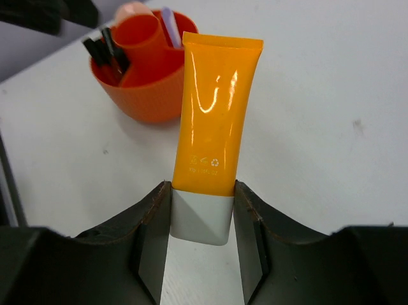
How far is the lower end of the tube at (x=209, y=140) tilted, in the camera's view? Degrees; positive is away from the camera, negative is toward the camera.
-7
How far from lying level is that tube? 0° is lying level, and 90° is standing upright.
23 deg
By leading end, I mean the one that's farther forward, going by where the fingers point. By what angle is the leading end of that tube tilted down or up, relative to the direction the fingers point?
38 deg up
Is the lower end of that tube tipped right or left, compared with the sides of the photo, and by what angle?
7 deg left
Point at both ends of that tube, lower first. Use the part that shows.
(x=197, y=242) and (x=221, y=35)
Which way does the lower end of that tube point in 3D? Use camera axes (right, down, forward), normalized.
(-0.12, 0.99, -0.05)
